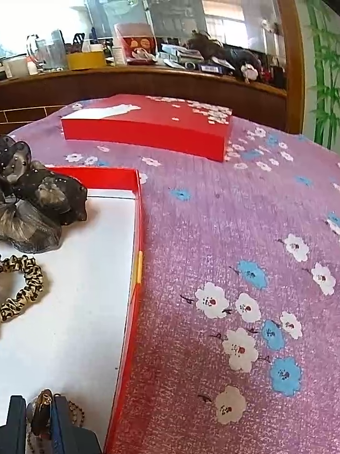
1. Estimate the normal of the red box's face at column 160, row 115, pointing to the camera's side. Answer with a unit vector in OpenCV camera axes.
(0.09, -0.81, -0.57)
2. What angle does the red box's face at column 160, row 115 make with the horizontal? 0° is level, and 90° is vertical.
2 deg
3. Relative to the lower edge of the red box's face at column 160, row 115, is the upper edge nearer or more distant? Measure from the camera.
more distant
